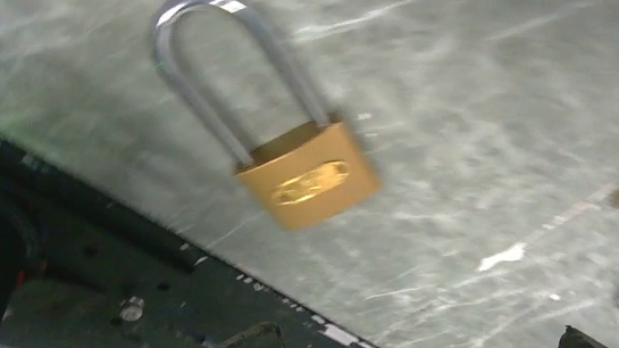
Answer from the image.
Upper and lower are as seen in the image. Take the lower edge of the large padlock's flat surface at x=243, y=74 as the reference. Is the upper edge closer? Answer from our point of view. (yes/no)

Yes.

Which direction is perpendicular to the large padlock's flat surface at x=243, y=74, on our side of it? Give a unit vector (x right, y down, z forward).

x=0.08, y=0.59, z=-0.80

